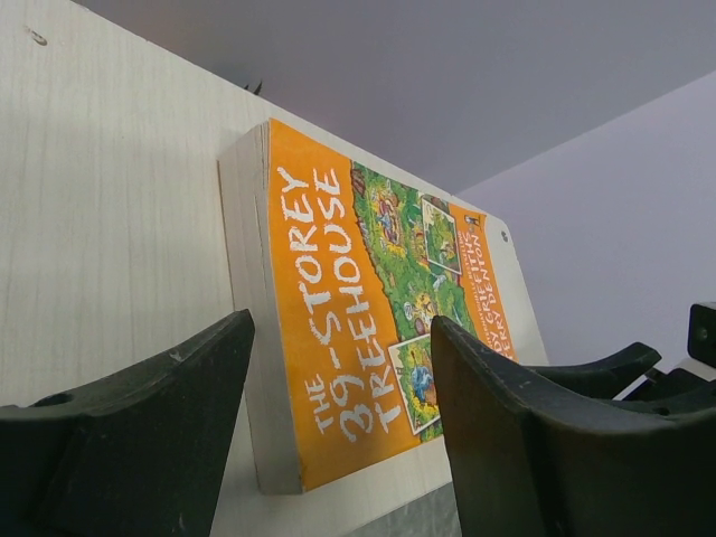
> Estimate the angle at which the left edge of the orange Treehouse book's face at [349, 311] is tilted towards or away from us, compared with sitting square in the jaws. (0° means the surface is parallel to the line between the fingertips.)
Towards by 49 degrees.
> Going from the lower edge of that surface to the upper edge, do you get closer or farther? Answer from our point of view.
Farther.
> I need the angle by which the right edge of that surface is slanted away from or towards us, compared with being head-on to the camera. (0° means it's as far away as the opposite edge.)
Away by 50 degrees.
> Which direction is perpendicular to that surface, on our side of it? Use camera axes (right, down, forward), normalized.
x=0.75, y=-0.30, z=-0.59
